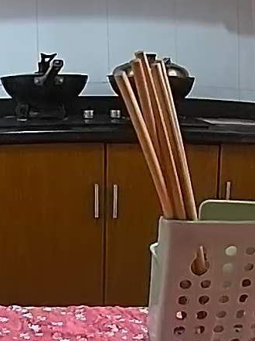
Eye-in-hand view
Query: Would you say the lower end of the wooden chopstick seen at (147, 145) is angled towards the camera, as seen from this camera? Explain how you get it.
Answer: Ends: lower (171, 218); upper (120, 73)
Axis, upper to lower (right, down, forward): [0.31, 0.82, 0.49]
Result: No.
